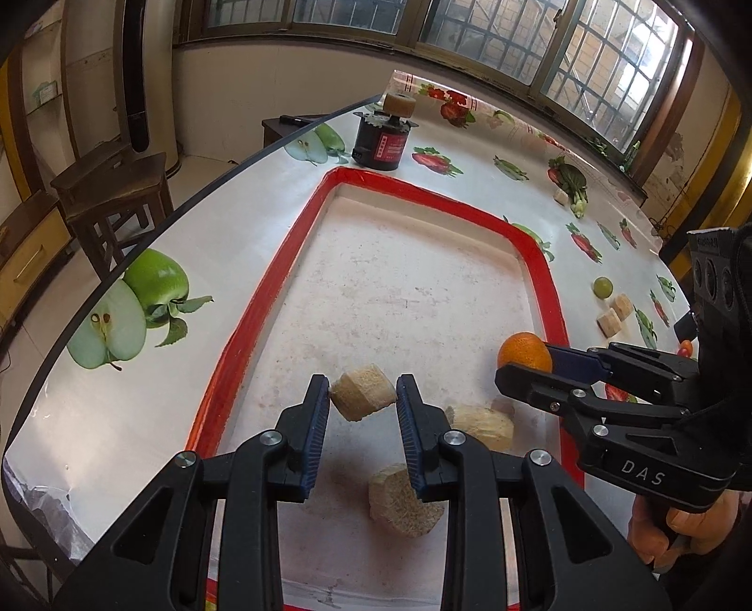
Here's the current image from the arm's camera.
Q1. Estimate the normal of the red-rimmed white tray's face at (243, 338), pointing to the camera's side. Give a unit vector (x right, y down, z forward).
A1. [0.99, 0.12, -0.10]

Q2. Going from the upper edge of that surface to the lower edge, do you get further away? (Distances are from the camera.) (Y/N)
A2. Y

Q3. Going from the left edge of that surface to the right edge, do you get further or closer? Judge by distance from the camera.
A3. further

